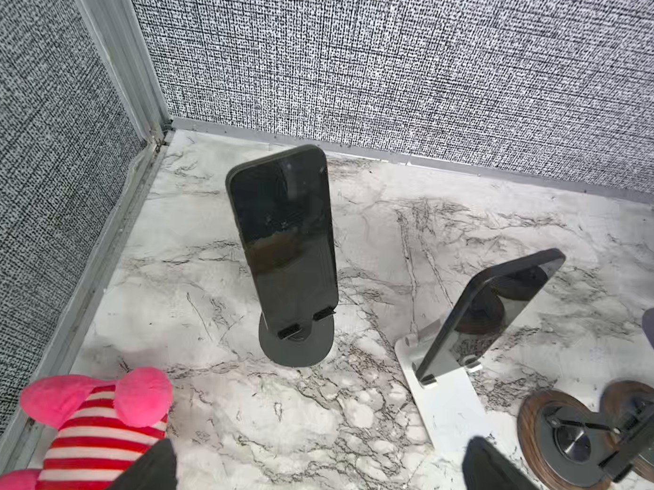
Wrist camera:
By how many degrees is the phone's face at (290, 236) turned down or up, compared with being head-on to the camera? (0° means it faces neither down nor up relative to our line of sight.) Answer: Down by 29 degrees
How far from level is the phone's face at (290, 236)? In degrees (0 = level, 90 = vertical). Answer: 65 degrees
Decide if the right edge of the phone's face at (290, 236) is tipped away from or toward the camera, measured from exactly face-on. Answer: Away from the camera
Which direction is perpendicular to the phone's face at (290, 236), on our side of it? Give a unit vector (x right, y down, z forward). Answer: (0.48, 0.47, -0.74)
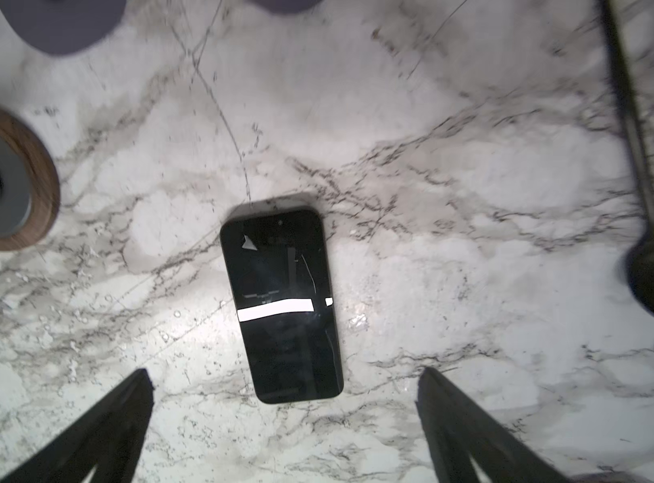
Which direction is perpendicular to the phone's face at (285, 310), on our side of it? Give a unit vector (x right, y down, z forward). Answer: (0.13, 0.30, -0.95)
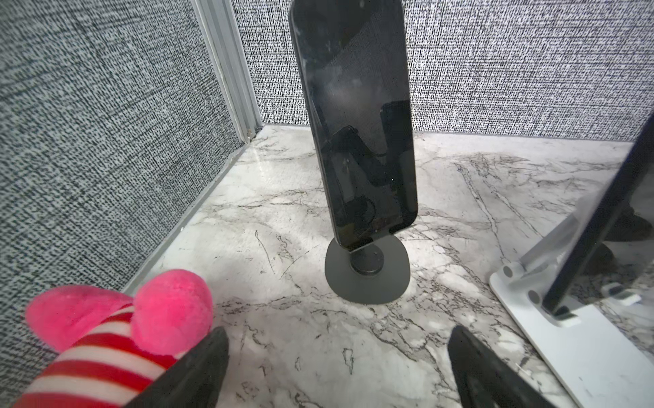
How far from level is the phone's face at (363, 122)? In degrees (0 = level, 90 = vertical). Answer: 65 degrees
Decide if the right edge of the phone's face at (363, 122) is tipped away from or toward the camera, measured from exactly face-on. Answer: Away from the camera
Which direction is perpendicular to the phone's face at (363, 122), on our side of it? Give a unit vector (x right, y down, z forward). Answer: (0.33, 0.26, -0.91)
